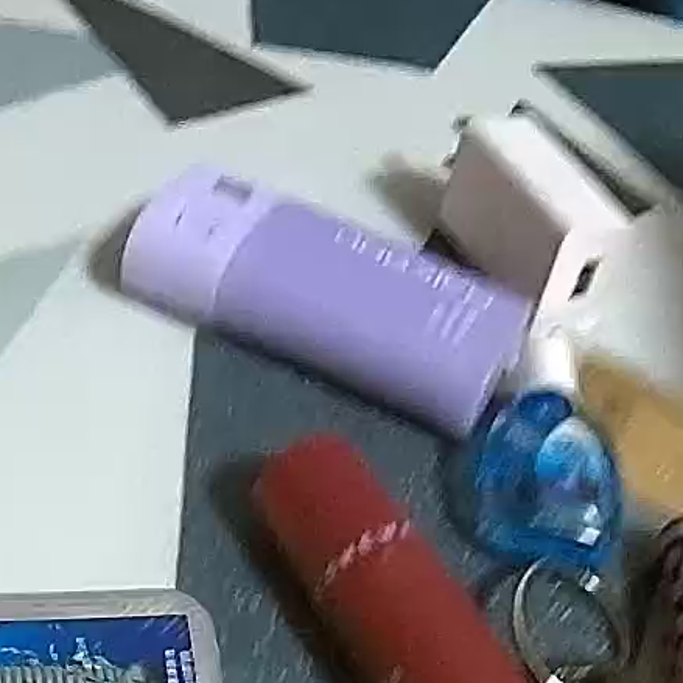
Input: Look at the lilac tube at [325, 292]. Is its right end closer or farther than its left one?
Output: closer
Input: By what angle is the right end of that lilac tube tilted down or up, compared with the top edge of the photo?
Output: 23° down
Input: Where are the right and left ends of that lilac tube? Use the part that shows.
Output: [509, 374] and [136, 218]
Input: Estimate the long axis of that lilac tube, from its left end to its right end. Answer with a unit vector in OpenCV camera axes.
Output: x=0.90, y=0.38, z=-0.20
